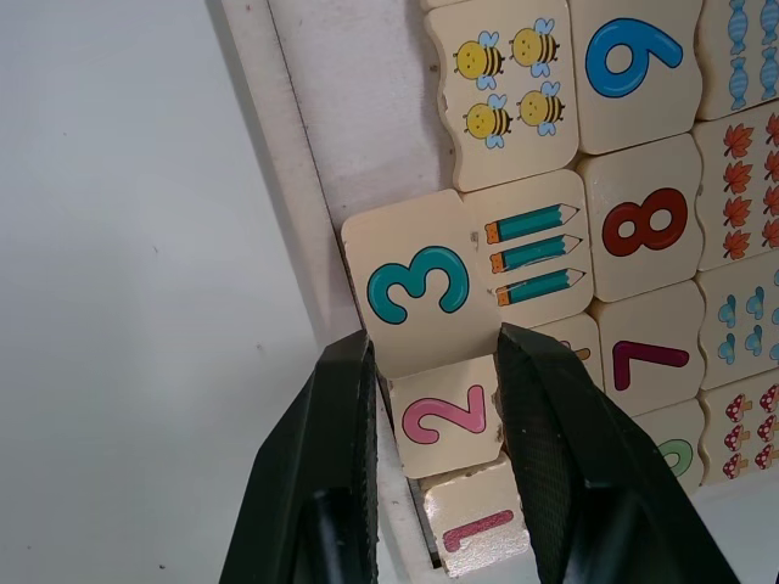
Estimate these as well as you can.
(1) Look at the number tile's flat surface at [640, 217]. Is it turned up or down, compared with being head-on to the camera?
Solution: Down
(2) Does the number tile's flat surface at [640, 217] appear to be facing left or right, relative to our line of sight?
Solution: Right
